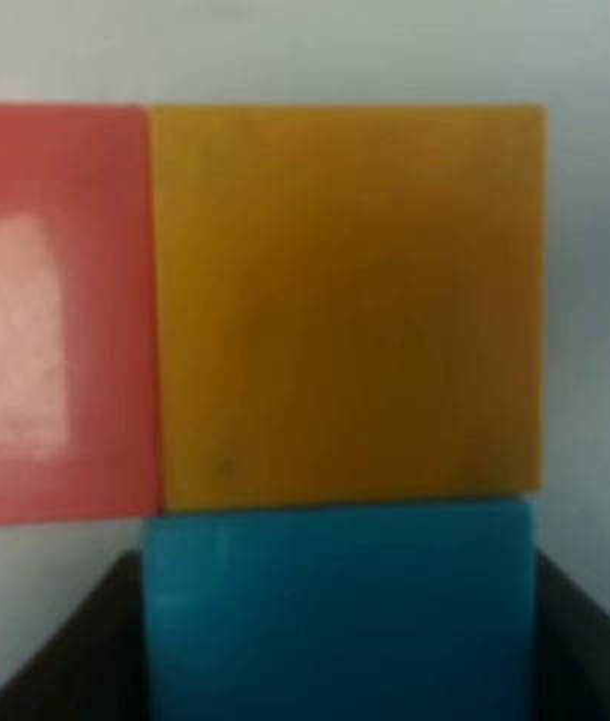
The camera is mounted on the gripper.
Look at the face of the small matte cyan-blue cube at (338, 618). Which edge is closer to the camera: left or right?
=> Left
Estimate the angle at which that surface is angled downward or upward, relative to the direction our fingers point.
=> Up by 17°
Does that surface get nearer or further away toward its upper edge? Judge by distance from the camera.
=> Nearer
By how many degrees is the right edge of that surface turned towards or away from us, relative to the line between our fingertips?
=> Away by 5°
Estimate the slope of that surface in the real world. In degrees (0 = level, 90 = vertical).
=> 3°
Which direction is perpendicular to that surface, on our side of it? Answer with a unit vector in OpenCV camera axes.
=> [0.12, 0.09, -0.99]
